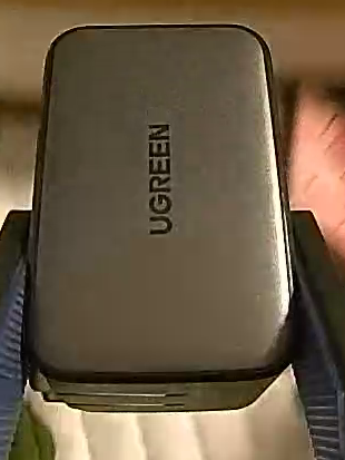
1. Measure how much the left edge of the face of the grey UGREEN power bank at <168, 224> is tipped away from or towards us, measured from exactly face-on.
1 deg away.
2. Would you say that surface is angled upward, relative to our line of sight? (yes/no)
Yes.
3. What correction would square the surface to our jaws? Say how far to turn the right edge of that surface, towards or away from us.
Turn it 2 deg away from us.
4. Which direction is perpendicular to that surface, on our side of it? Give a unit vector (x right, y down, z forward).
[-0.01, -0.37, -0.93]
